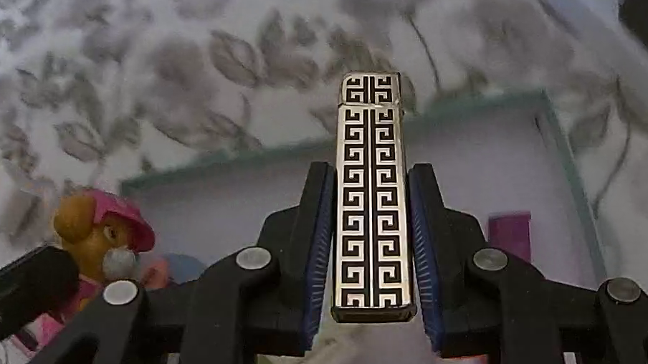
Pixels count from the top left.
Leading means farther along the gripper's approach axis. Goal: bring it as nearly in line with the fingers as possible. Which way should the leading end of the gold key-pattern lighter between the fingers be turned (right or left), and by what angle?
turn it right by 1 degree
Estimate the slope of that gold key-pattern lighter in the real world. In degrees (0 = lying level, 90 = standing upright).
18 degrees
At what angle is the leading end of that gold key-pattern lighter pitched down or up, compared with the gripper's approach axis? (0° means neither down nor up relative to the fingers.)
up by 26 degrees
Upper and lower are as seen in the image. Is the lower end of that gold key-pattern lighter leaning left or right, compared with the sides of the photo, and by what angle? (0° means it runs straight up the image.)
right by 2 degrees
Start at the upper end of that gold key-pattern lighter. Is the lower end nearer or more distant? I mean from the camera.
nearer
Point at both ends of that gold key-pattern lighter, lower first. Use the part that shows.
(375, 322) and (368, 72)
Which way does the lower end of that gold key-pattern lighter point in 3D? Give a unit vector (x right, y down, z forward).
x=-0.05, y=0.84, z=-0.54
